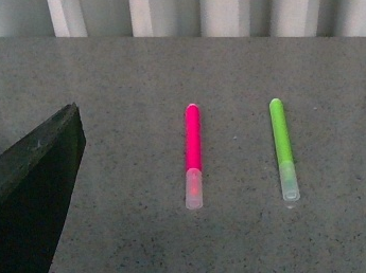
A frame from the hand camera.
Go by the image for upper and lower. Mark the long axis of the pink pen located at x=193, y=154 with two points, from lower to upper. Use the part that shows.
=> x=194, y=209 and x=192, y=104
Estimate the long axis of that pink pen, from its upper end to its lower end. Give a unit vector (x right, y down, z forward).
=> x=0.00, y=0.71, z=-0.71
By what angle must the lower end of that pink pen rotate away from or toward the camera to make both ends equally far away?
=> turn it away from the camera by 43 deg
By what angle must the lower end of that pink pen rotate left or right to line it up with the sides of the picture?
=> turn it left by 1 deg
